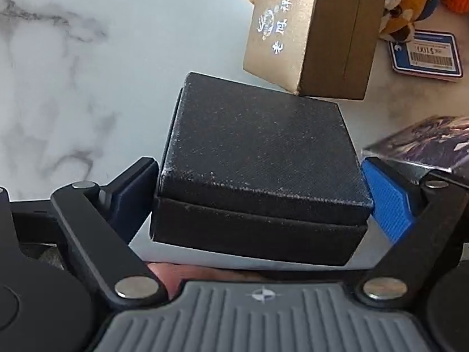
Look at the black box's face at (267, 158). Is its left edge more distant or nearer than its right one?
nearer
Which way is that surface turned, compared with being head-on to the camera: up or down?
up
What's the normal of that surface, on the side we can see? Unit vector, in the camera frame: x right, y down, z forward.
(0.15, -0.67, -0.73)
